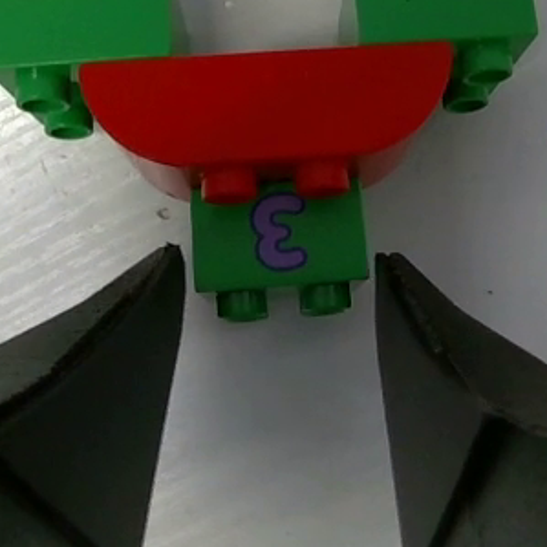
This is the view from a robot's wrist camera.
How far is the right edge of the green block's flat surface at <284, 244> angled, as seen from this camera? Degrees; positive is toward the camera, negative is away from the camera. 0
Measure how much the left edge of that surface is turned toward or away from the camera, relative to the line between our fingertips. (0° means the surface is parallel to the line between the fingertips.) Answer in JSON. {"direction": "toward", "degrees": 2}
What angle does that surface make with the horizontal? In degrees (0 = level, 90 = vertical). 16°
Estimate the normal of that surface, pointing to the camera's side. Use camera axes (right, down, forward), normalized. (-0.02, 0.01, -1.00)
